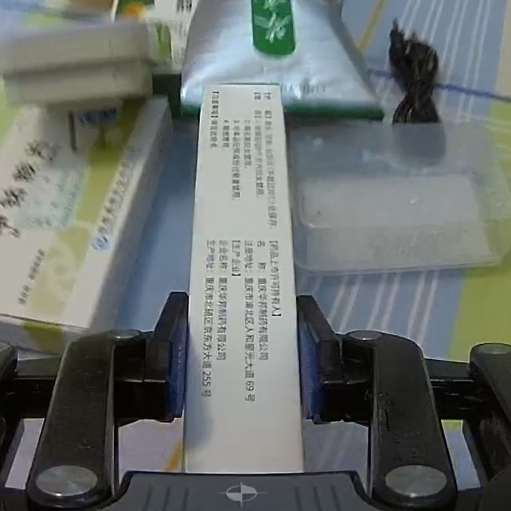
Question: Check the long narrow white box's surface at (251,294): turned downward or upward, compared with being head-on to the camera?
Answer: Up

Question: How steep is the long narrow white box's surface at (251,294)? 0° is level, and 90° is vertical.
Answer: 3°

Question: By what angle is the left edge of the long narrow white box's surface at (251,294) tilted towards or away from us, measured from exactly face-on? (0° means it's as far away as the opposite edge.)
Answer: 1° away

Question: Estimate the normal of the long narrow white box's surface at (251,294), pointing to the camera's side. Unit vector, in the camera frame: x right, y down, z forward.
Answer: [-0.02, -0.55, -0.83]

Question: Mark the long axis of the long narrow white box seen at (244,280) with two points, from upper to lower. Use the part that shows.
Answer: (240,85) and (247,473)

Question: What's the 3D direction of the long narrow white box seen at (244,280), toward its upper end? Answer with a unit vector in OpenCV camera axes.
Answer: [-0.03, -0.83, 0.55]

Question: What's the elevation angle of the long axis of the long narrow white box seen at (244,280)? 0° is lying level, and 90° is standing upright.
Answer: 1°

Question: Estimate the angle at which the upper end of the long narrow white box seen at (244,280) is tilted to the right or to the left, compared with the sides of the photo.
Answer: 1° left

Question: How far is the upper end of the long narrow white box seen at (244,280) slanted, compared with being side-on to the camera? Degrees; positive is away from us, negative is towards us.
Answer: 35

